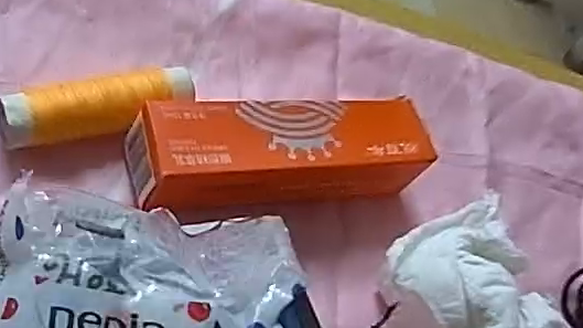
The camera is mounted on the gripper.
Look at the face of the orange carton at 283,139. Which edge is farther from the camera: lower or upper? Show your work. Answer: Normal (right, down, forward): [0.40, -0.52, -0.75]
Result: upper
